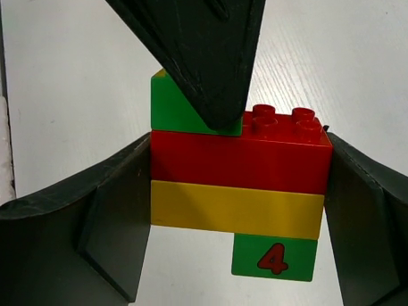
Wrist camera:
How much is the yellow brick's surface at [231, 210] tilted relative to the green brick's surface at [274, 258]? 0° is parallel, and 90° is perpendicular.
2°

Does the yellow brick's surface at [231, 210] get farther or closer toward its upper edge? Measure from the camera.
closer

